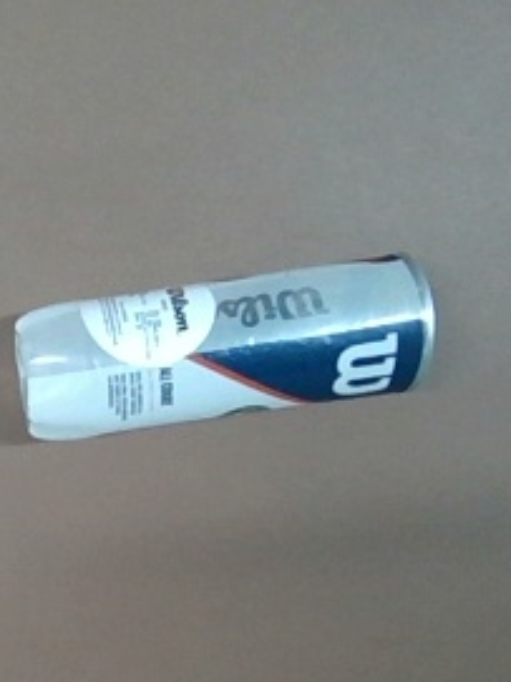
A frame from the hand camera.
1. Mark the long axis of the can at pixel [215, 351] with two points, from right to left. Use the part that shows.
[434, 313] and [20, 384]
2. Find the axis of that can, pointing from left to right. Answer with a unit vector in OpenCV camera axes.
x=0.95, y=-0.14, z=0.29
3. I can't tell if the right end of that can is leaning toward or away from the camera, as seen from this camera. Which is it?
Away.
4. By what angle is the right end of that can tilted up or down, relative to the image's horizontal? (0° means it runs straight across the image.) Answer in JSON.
{"direction": "up", "degrees": 10}
